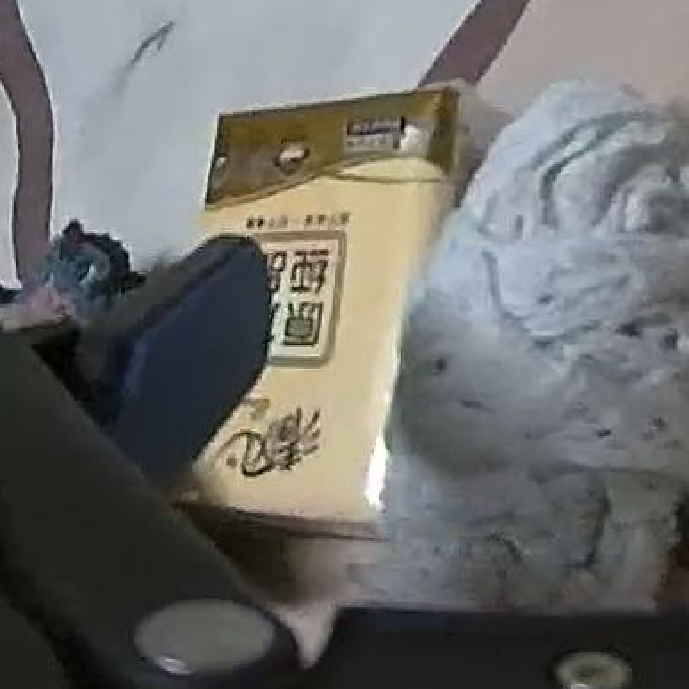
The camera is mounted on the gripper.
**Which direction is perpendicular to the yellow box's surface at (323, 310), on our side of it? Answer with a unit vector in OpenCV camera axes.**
(-0.59, -0.21, -0.78)

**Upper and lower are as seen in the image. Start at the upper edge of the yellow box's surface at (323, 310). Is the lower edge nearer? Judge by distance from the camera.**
yes

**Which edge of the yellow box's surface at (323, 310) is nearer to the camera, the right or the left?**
right

